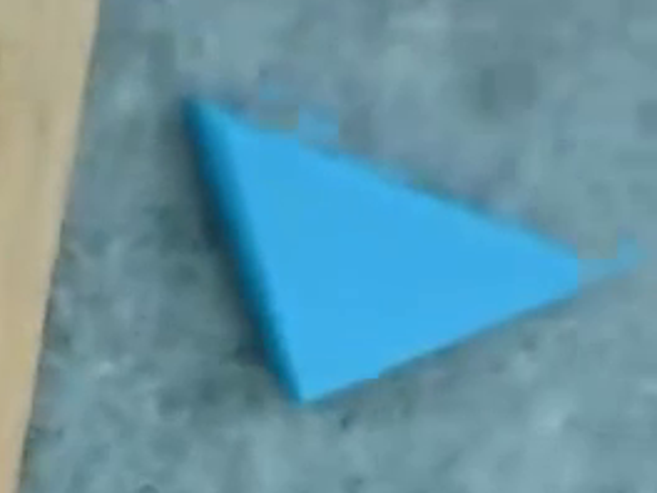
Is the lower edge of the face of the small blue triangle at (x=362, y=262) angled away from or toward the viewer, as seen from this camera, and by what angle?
Away from the viewer by 10 degrees.
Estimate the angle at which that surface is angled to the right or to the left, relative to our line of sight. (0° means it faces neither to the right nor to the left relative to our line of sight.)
To the right by 19 degrees.
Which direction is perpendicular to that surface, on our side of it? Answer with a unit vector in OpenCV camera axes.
x=0.30, y=0.15, z=-0.94
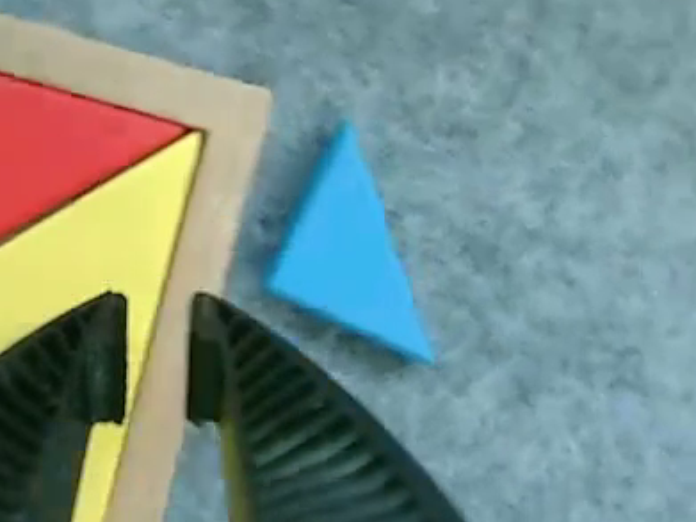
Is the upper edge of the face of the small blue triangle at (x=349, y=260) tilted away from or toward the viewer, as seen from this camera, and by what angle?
Away from the viewer by 2 degrees.
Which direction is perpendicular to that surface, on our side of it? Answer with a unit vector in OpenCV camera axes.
x=0.34, y=-0.03, z=-0.94
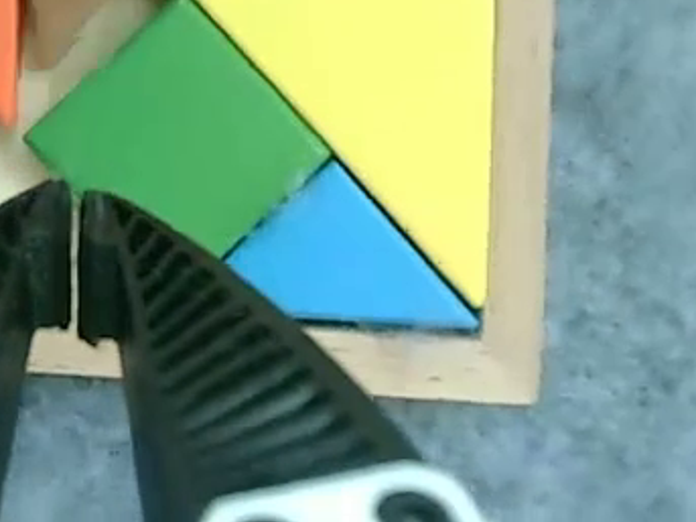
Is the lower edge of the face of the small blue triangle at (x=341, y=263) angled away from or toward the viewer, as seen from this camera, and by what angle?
Away from the viewer by 12 degrees.
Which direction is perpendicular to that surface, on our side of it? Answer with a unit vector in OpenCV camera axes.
x=0.22, y=0.19, z=-0.96
